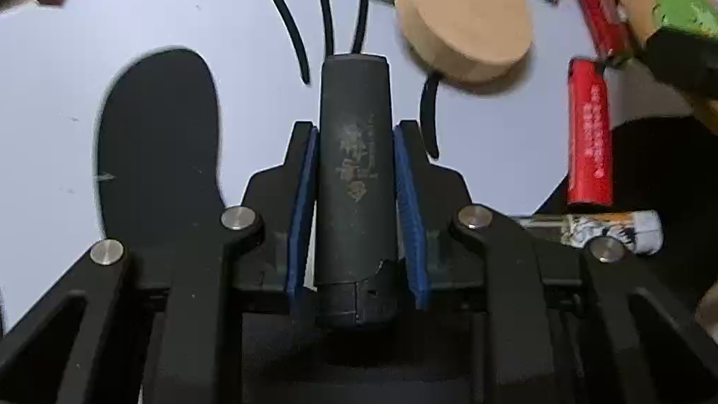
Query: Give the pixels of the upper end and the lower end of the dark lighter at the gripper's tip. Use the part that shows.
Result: 356,54 and 357,330
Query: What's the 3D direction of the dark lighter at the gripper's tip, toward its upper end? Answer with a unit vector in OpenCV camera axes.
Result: [-0.01, -0.97, 0.24]
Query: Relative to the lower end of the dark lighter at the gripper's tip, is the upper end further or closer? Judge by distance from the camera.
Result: further
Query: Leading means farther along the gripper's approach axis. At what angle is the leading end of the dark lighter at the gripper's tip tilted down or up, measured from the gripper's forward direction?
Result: 38 degrees up
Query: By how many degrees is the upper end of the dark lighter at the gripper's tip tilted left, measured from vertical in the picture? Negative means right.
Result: 0
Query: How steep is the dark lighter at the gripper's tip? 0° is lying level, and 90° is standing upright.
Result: 3 degrees
